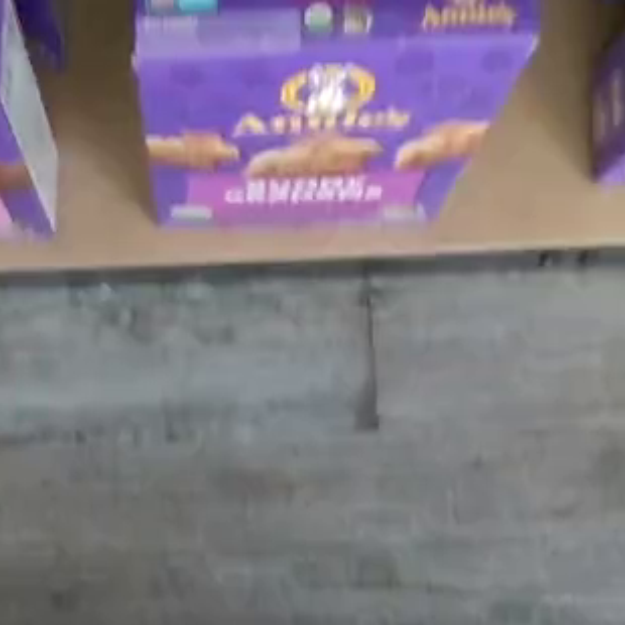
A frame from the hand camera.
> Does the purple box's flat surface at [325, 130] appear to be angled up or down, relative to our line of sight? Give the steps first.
Normal (right, down, forward): x=0.05, y=0.97, z=-0.24
Result: Down
